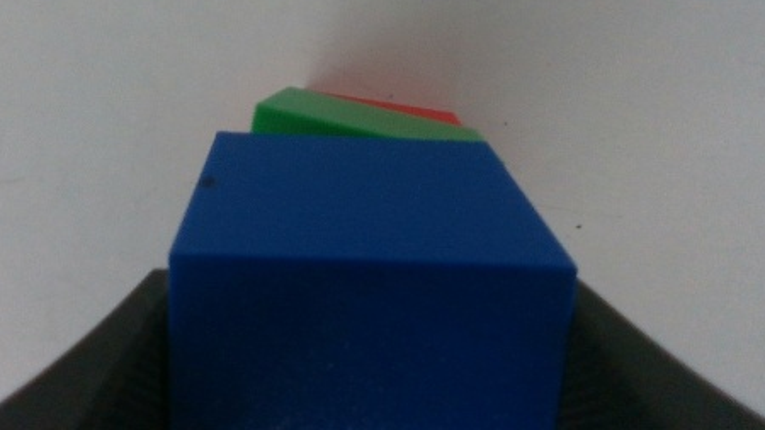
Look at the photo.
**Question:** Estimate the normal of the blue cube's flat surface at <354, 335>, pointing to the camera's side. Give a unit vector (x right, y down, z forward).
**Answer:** x=0.14, y=0.32, z=-0.94

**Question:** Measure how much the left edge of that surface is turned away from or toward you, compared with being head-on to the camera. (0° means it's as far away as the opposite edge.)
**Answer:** 7° toward me.

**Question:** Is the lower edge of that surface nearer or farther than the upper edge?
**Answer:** Farther.

